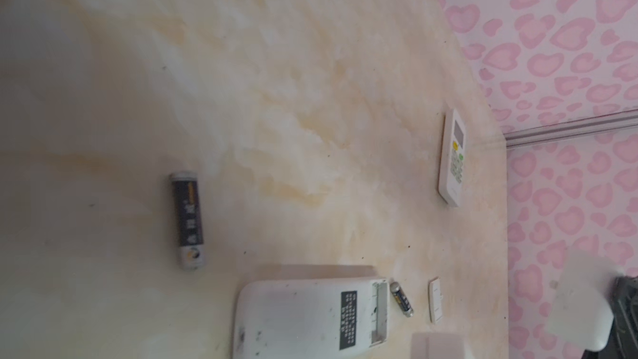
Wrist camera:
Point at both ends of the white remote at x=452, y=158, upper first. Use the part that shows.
x=456, y=109 and x=449, y=205

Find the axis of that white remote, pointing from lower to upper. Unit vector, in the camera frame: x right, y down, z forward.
[0.21, -0.90, 0.39]

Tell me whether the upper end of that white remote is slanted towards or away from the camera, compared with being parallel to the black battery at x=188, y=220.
Away from the camera

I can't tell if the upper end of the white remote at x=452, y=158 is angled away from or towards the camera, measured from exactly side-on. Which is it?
Away from the camera

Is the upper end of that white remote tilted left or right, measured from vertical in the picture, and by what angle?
Right by 4 deg

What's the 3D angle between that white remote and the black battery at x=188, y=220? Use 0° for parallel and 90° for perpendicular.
22 deg

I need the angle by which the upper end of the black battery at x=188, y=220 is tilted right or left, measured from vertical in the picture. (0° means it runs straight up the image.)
Left by 5 deg

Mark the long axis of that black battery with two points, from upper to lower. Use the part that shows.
x=184, y=171 and x=193, y=269

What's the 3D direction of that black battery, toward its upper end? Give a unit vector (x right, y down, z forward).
[-0.06, -0.99, 0.13]

